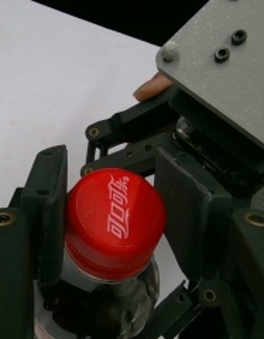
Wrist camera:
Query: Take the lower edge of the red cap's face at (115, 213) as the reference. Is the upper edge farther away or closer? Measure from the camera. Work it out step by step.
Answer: Normal (right, down, forward): x=0.26, y=-0.51, z=-0.82
Result: Farther away
